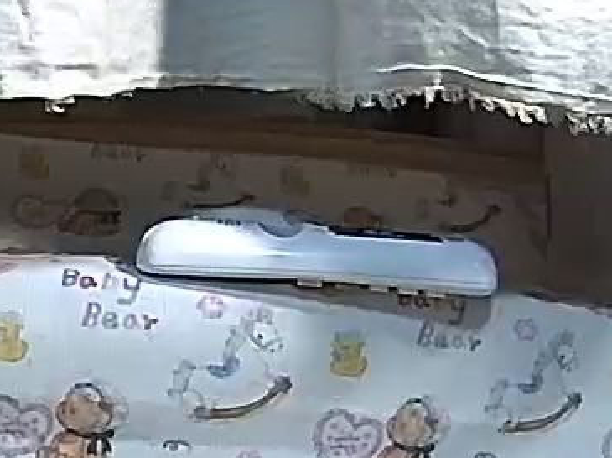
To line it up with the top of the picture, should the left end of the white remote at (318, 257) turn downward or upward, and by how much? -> turn it downward by 6°
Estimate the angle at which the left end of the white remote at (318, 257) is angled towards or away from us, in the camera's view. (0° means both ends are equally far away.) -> towards us by 5°
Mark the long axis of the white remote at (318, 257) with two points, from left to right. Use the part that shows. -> (136, 242) and (499, 277)
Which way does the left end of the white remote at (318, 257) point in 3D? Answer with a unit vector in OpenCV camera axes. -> x=-0.99, y=-0.08, z=-0.08
